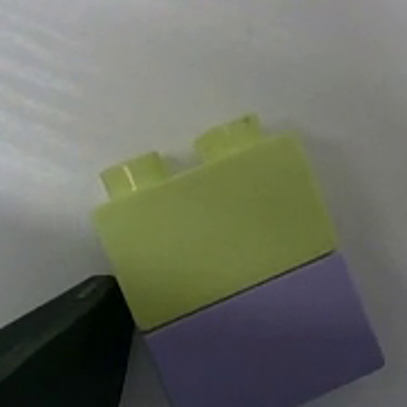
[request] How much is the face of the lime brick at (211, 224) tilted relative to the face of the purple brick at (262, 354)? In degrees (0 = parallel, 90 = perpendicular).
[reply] 8°.
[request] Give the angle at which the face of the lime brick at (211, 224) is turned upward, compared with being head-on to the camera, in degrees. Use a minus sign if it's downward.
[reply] 0
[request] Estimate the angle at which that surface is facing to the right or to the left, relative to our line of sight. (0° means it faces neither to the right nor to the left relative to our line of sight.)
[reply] 0°.
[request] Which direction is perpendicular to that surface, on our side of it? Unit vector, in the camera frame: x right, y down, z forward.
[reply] (-0.01, -0.03, -1.00)
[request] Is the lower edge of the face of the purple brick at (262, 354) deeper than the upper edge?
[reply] Yes.
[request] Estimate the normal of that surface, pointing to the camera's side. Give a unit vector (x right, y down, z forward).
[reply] (0.03, 0.10, -0.99)
